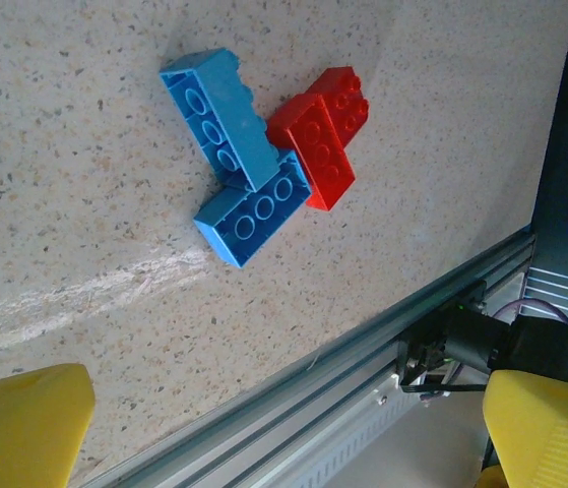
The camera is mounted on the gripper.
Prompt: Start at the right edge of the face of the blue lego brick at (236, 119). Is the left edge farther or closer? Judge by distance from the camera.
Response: Closer.

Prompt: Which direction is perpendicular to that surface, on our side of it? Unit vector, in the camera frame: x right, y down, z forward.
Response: x=0.67, y=0.24, z=-0.70

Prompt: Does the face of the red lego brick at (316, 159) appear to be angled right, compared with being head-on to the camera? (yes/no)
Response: Yes.

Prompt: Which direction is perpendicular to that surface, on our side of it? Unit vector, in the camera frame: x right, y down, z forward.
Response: x=0.71, y=0.18, z=-0.68

